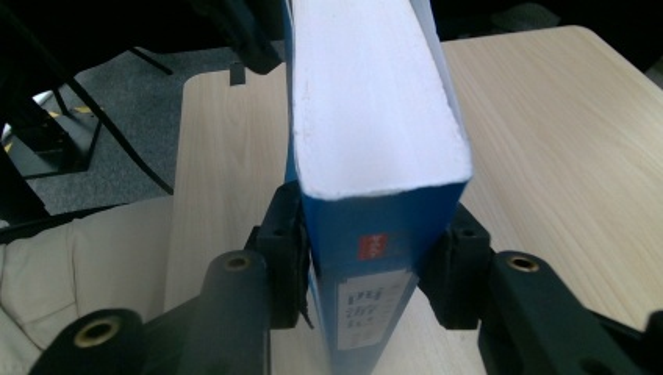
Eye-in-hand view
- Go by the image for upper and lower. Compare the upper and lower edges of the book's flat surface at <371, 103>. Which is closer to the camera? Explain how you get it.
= Normal (right, down, forward): (0.02, -0.40, -0.92)
Result: The lower edge
